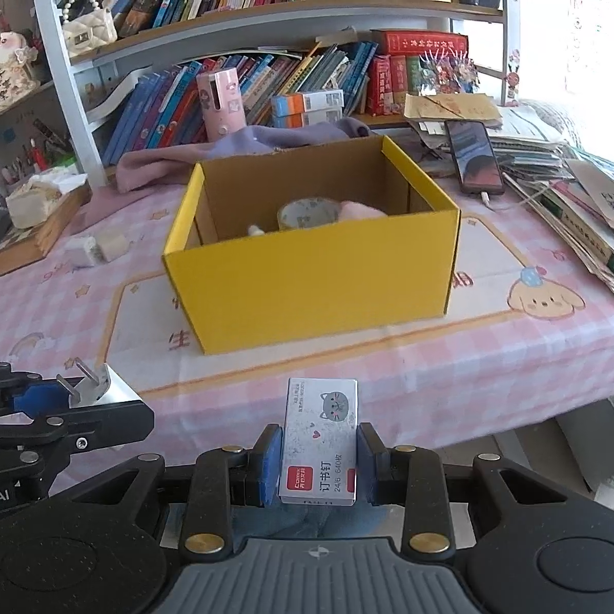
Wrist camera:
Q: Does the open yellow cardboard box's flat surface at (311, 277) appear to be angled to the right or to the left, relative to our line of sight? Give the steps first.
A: Normal (right, down, forward): [0.12, 0.66, -0.74]
Result: Right
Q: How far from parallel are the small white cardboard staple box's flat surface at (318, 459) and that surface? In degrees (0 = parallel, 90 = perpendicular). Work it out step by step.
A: Normal (right, down, forward): [0.02, -0.70, -0.71]
Other normal: [0.12, 0.66, -0.74]
Result: 86 degrees
